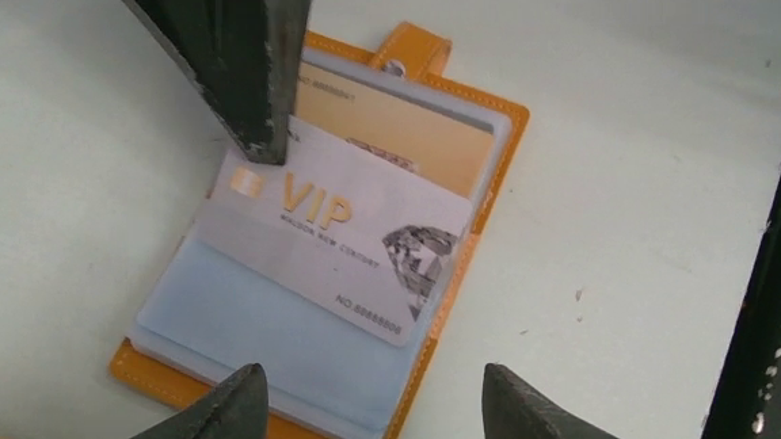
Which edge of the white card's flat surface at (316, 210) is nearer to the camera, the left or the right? The right edge
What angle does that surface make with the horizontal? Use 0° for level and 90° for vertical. 16 deg
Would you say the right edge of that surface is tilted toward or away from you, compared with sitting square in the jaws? Toward me
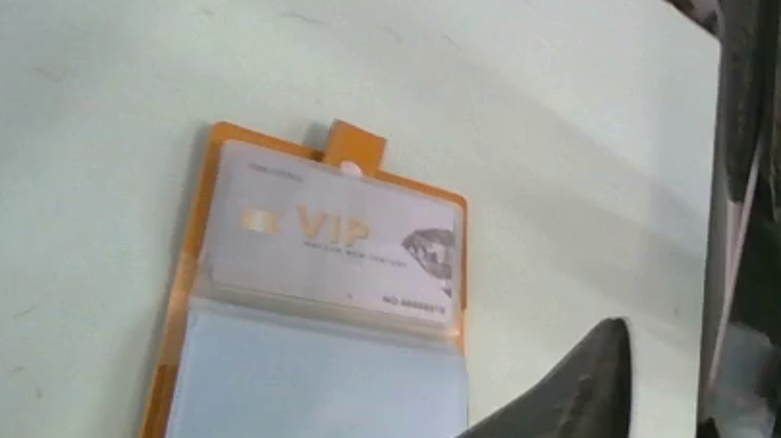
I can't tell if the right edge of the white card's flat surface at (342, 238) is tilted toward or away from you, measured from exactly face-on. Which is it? Away from me
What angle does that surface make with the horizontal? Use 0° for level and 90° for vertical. 3 deg
